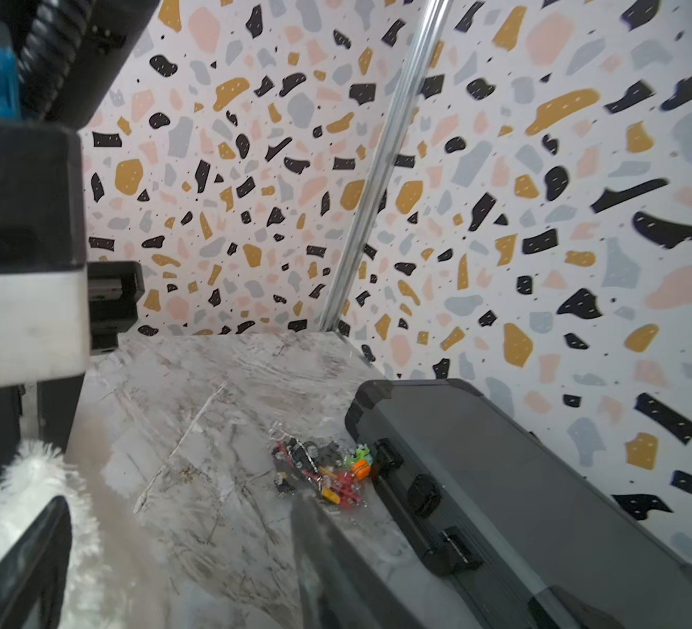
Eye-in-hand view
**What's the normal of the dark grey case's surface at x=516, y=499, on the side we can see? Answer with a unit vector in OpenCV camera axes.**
(0.31, -0.87, -0.39)

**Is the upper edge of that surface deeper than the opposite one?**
yes

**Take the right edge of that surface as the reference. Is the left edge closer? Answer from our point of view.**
yes

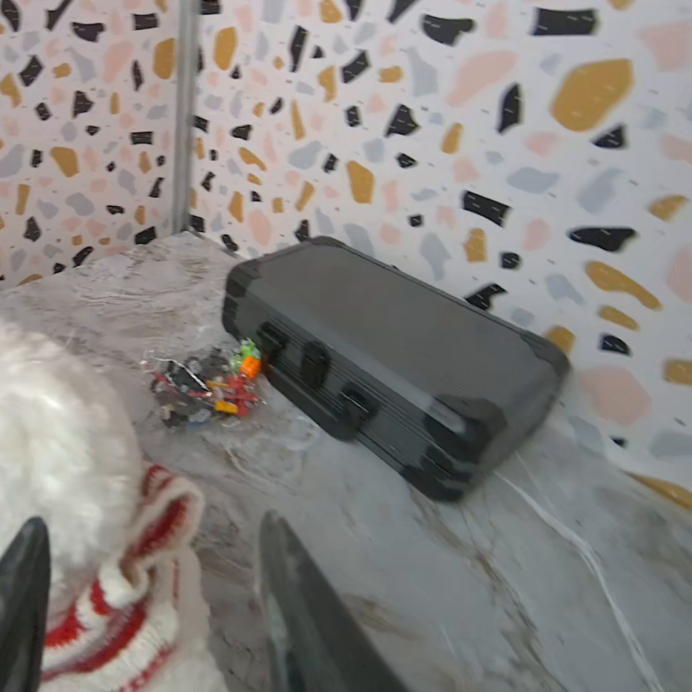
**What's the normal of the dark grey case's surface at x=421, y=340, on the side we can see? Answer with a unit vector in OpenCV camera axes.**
(0.22, -0.80, -0.56)

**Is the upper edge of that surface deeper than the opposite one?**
yes

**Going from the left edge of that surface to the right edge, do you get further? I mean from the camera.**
yes

